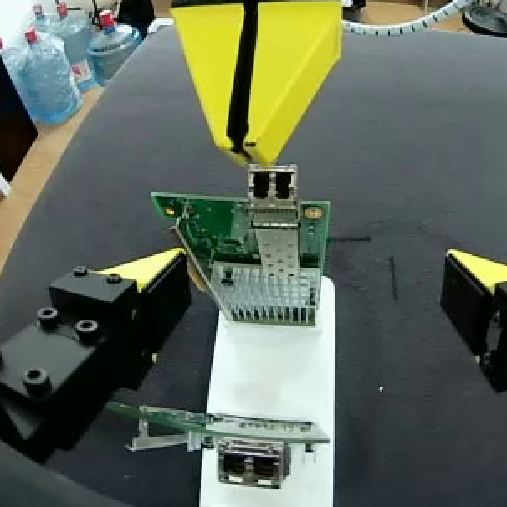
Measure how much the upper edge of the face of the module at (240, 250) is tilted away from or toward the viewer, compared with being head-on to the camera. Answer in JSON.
{"direction": "toward", "degrees": 56}
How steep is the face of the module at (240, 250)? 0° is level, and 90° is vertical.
83 deg
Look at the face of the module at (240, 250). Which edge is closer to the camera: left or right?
right
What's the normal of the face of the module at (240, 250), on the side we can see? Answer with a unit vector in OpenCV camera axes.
x=-0.14, y=0.82, z=-0.55
